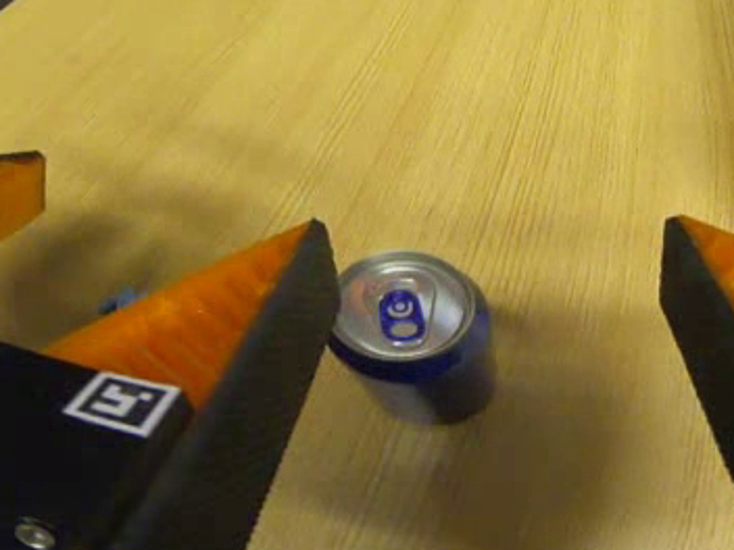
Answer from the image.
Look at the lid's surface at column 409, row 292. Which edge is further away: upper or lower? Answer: Upper
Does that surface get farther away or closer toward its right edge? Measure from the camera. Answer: Closer
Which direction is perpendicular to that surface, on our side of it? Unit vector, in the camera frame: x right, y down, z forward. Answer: (-0.22, -0.37, -0.90)
